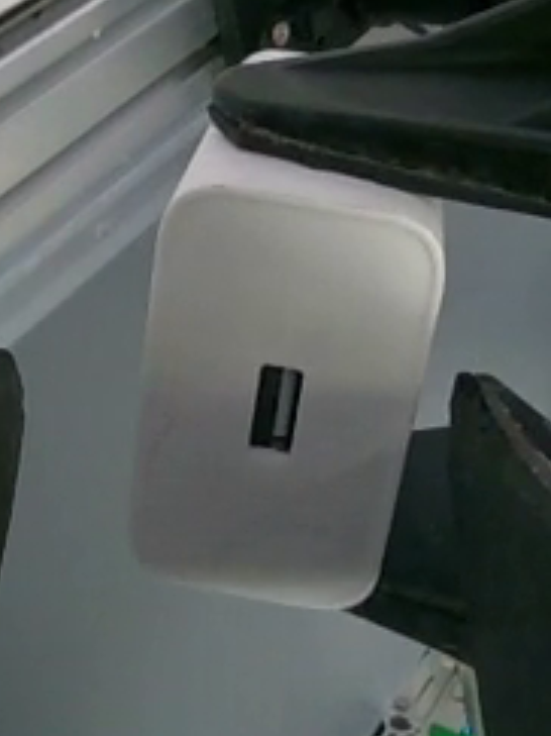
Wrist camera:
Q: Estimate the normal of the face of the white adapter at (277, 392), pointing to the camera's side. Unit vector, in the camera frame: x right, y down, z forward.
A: (-0.11, 0.47, -0.87)
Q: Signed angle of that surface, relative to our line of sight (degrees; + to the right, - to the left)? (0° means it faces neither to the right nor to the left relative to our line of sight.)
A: -7
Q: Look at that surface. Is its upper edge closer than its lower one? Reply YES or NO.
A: YES
